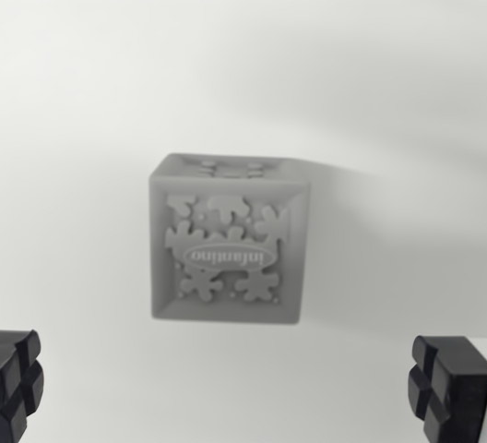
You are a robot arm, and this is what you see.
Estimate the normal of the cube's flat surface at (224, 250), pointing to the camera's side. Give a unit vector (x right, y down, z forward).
[0.01, 0.31, -0.95]
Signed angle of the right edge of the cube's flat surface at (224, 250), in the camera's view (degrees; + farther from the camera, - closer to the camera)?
-2
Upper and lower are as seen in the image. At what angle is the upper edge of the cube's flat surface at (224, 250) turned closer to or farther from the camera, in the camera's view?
21° closer to the camera
